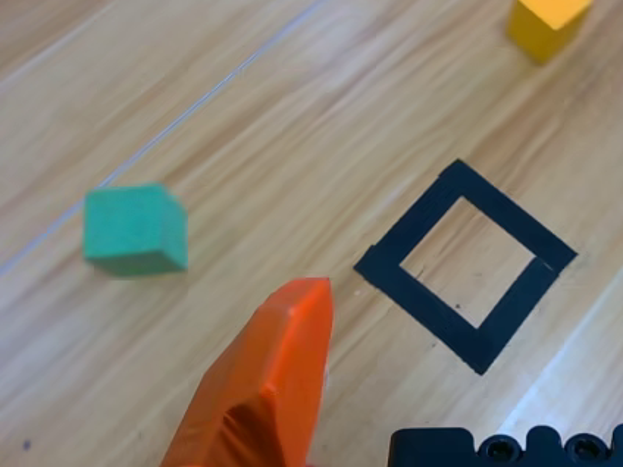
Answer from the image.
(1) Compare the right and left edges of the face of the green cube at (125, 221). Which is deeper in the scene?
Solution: Left.
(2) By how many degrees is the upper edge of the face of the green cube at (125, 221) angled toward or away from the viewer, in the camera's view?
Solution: 24° away.
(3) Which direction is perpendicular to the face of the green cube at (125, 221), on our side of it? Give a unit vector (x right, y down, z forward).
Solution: x=-0.15, y=-0.36, z=-0.92
